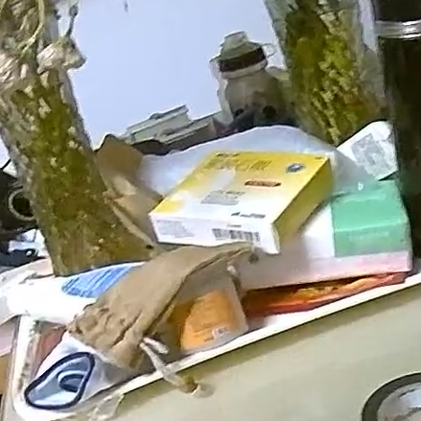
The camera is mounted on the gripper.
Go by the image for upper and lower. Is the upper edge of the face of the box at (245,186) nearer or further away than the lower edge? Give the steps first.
Normal (right, down, forward): [-0.27, -0.82, -0.50]
Result: Further away.
